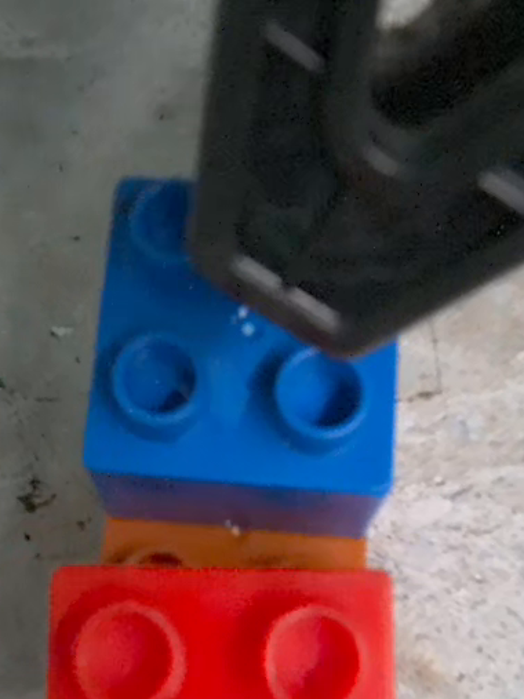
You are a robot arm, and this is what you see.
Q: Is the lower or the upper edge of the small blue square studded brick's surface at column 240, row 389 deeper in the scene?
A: Upper.
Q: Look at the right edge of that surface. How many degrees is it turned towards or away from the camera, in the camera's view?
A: 2° towards.
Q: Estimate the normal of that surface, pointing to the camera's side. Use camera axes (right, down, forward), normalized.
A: (0.00, -0.31, -0.95)
